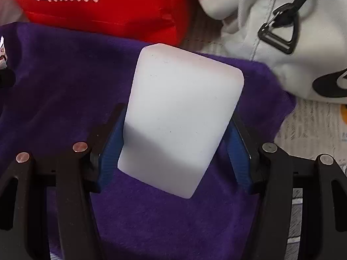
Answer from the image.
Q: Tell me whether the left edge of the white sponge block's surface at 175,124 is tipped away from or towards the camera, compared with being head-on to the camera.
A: away
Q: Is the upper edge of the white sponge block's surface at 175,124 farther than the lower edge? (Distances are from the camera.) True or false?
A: false
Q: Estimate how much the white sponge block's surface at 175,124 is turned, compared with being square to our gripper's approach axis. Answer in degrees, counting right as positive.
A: -14
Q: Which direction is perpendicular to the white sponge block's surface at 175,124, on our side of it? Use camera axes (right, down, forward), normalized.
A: x=-0.25, y=0.42, z=-0.87
